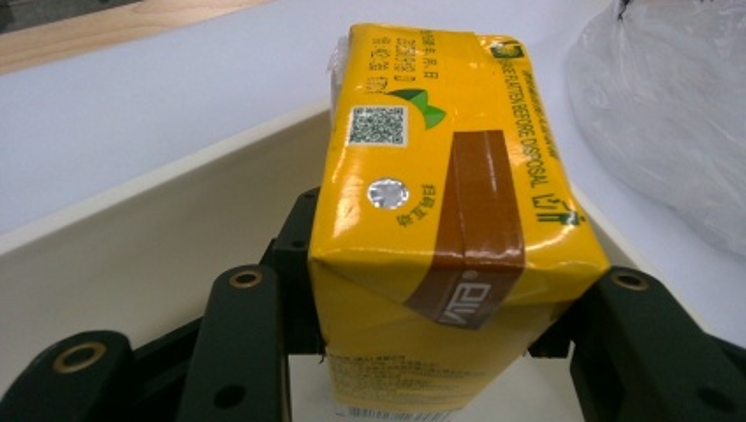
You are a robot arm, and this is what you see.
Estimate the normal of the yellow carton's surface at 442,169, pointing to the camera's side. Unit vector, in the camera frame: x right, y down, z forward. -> (0.06, -0.54, -0.84)
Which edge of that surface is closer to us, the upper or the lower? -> lower
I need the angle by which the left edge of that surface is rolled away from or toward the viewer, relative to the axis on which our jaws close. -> 3 degrees toward
